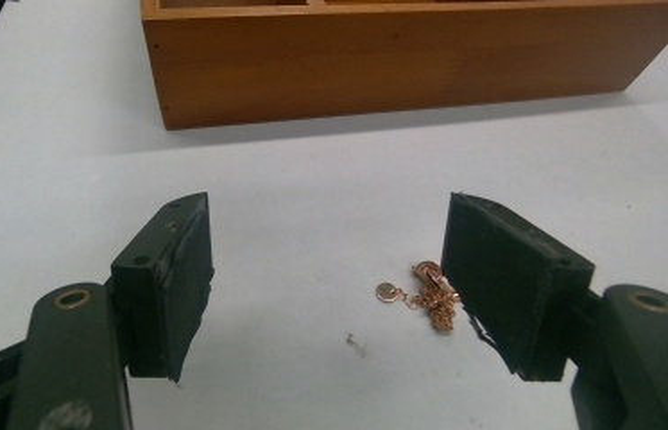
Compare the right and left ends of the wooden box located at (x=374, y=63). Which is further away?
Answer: the right end
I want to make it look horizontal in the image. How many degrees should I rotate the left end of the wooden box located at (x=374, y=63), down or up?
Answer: turn it up by 2 degrees
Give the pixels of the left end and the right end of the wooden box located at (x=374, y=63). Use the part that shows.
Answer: (x=150, y=72) and (x=663, y=53)
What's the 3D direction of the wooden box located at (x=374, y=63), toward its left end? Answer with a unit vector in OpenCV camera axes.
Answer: x=-0.94, y=0.12, z=-0.33
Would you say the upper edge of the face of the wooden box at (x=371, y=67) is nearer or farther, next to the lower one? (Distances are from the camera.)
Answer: nearer
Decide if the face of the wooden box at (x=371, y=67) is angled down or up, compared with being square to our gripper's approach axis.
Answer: down
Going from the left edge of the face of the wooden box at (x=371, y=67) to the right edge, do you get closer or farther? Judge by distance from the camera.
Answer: farther
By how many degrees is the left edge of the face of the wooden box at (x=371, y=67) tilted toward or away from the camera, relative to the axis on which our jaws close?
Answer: toward the camera by 13 degrees
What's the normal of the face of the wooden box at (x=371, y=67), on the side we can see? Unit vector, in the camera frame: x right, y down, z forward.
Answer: x=0.29, y=0.80, z=-0.53
